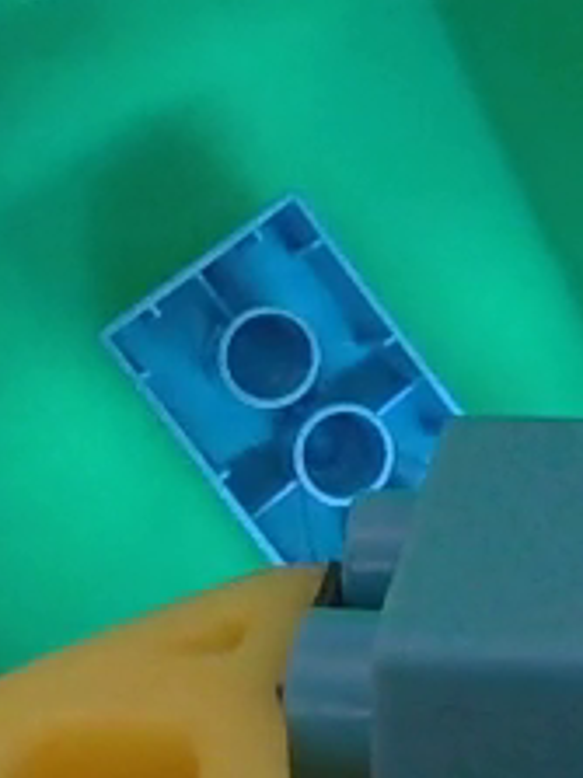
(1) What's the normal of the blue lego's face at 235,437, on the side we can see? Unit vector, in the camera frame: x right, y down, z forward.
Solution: [-0.01, 0.11, -0.99]
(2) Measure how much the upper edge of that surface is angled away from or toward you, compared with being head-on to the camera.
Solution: Toward me by 8°.
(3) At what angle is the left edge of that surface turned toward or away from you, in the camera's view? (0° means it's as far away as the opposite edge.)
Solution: Away from me by 3°.
